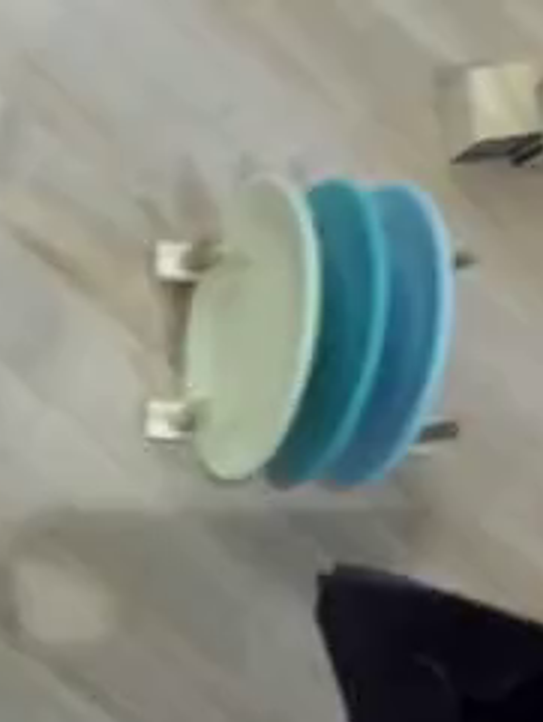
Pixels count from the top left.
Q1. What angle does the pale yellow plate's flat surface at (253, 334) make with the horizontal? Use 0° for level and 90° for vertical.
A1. 83°

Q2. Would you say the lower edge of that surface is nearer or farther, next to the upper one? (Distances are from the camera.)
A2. nearer

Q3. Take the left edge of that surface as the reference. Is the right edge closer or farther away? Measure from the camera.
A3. closer

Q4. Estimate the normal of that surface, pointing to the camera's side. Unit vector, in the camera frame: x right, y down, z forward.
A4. x=-0.93, y=-0.11, z=-0.36

